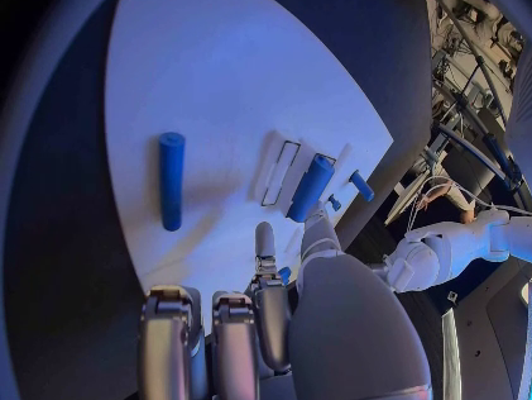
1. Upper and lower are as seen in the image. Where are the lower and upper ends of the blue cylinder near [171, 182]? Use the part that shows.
[172, 231] and [173, 132]
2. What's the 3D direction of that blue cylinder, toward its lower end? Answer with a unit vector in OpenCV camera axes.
[-0.34, 0.78, 0.53]
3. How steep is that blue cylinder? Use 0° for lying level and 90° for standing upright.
0 degrees
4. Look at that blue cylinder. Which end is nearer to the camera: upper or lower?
Upper
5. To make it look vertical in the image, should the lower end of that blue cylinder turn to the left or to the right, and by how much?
0 degrees
